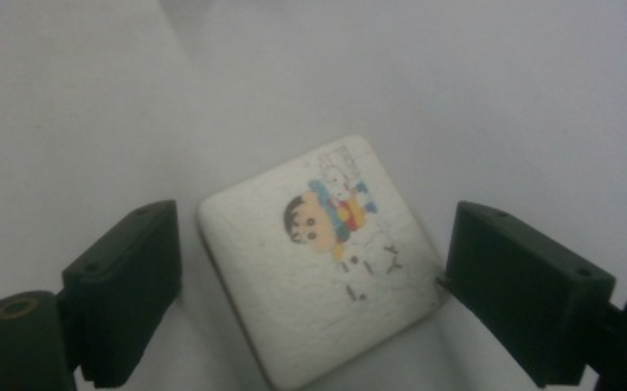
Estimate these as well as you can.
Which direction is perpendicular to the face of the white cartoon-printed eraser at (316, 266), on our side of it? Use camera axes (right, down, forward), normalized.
(0.13, -0.24, -0.96)
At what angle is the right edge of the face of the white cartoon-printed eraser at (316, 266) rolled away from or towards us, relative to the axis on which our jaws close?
2 deg away
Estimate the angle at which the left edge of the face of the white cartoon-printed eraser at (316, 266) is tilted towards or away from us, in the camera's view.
8 deg towards
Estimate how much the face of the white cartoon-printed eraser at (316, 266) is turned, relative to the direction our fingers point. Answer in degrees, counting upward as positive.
32
